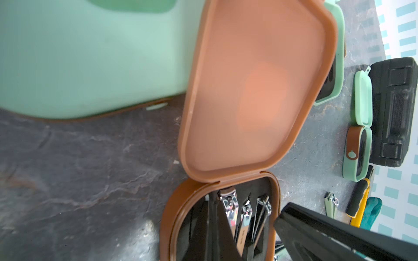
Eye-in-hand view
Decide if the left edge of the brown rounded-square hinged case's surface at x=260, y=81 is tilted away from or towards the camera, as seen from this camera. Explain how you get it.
Normal (right, down, forward): (0.43, 0.40, -0.81)
Result: towards the camera
